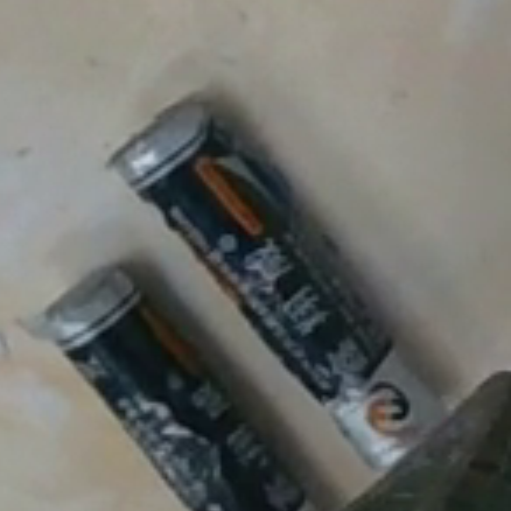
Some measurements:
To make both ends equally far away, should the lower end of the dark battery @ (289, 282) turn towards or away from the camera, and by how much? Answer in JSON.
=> {"turn": "towards", "degrees": 10}
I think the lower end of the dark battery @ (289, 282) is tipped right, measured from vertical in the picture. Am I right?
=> Yes.
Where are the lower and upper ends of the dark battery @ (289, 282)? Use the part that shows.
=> (412, 446) and (162, 112)
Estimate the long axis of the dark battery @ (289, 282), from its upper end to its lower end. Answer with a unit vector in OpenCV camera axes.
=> (0.58, 0.80, 0.15)
